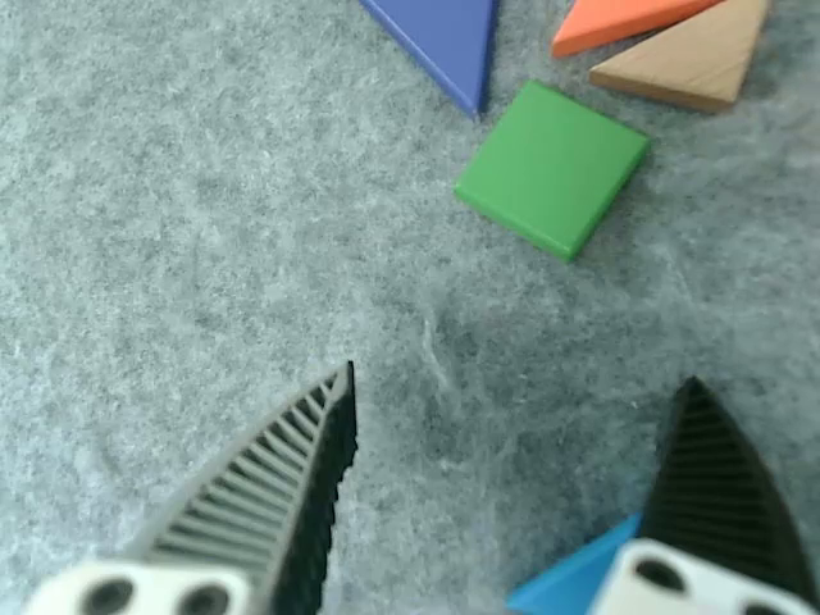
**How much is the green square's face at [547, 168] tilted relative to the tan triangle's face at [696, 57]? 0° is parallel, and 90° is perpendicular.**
2°.

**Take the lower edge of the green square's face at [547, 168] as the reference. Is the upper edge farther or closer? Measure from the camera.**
Farther.

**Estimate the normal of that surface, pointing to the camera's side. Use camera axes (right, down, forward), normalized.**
x=-0.23, y=-0.18, z=-0.96

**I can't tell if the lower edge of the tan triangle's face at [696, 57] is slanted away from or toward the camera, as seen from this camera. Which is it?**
Toward.

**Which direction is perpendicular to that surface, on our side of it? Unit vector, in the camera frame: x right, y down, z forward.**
x=-0.23, y=-0.15, z=-0.96

